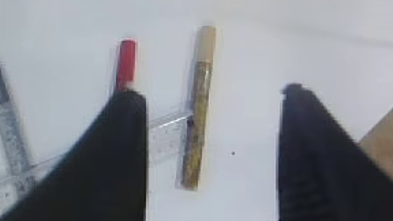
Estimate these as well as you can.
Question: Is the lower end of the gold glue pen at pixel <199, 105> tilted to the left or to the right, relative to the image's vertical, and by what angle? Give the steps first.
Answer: Ends: lower <189, 190>; upper <208, 26>
Result: 7 deg to the left

